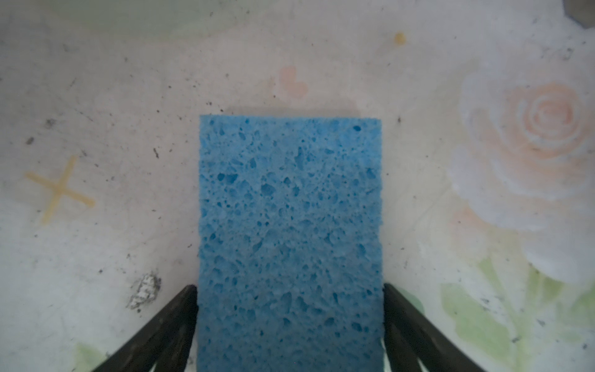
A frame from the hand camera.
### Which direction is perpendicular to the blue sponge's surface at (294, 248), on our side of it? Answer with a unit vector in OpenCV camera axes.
(0.07, -0.02, -1.00)

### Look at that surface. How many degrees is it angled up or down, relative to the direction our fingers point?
Up by 29 degrees.

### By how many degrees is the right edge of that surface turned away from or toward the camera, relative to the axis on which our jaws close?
Away by 1 degree.

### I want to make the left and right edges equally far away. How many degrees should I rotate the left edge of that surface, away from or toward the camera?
Turn it away from the camera by 3 degrees.

